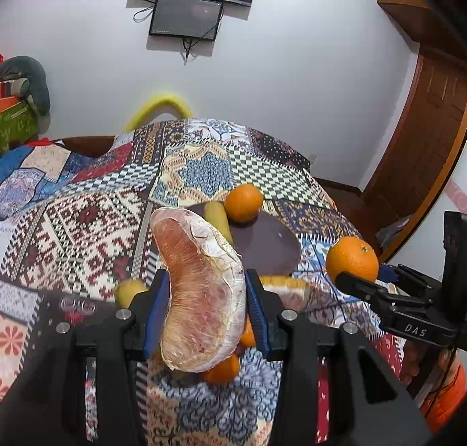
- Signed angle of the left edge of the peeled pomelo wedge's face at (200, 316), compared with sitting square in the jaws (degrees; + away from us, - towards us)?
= 27
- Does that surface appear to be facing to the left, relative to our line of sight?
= yes
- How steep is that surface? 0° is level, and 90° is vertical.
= 45°
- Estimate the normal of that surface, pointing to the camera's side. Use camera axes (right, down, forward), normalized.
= [-0.33, -0.37, -0.87]
